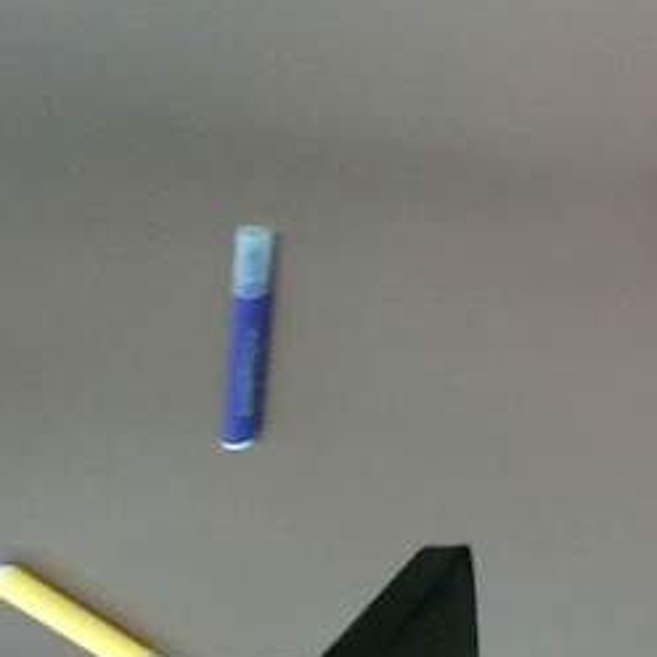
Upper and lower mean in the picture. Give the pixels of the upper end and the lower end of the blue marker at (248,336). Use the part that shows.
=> (255,226) and (240,449)
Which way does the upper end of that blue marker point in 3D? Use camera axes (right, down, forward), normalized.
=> [0.06, -0.86, -0.51]
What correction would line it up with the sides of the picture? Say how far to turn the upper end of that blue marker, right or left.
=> turn it left by 4 degrees
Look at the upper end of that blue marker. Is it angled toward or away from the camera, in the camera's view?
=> toward the camera
